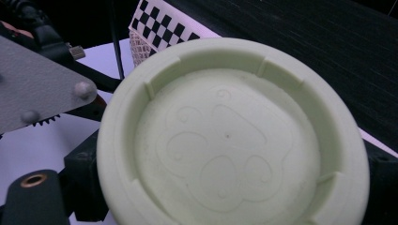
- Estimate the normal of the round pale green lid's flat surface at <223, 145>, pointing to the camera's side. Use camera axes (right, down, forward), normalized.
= x=0.03, y=-0.47, z=-0.88
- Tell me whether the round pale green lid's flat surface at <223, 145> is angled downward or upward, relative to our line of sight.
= Up
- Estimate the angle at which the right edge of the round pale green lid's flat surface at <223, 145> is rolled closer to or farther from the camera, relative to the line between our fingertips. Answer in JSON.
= {"direction": "farther", "degrees": 1}
